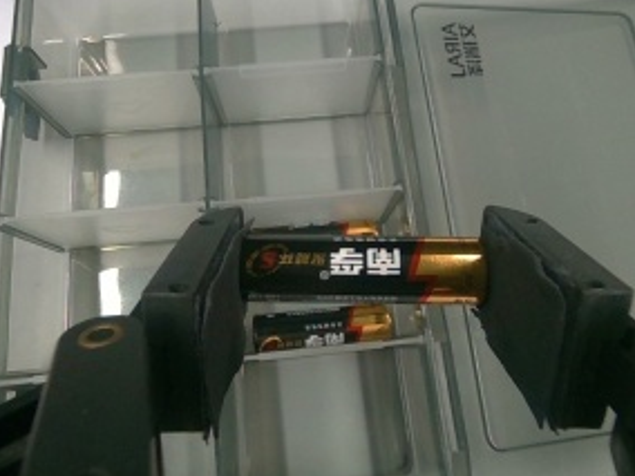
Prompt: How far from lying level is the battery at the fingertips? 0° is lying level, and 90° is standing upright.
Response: 1 degree

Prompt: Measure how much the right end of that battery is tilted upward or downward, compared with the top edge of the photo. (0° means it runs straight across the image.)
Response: 2 degrees downward

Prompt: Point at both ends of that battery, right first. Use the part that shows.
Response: column 484, row 274 and column 241, row 265

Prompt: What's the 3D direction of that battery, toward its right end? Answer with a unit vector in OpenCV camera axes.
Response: [1.00, 0.04, -0.01]

